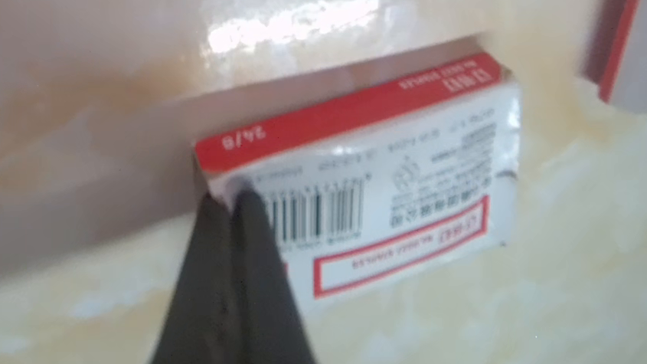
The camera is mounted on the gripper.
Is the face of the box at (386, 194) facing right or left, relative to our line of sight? Right
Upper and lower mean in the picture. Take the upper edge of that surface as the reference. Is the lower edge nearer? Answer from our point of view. No
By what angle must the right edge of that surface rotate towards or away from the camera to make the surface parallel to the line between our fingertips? Turn it towards the camera by 16 degrees
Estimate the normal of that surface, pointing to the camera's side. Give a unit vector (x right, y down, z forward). x=0.42, y=0.57, z=-0.71
